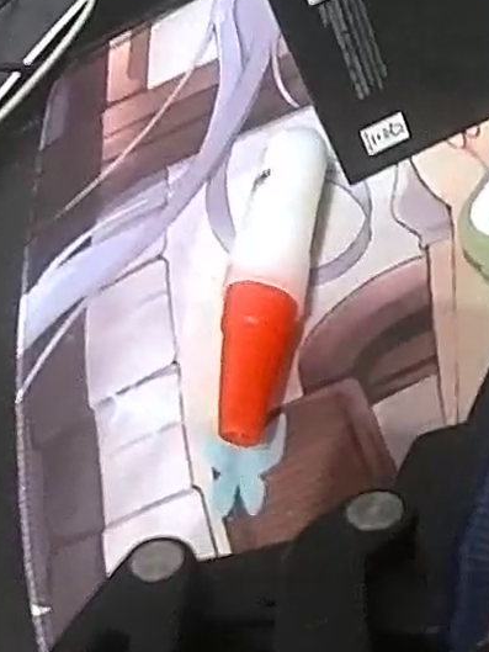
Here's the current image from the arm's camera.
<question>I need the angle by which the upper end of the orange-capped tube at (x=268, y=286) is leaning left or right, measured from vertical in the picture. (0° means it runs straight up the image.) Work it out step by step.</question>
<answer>Ends: upper (x=304, y=126); lower (x=244, y=447)
Result: right by 10 degrees</answer>
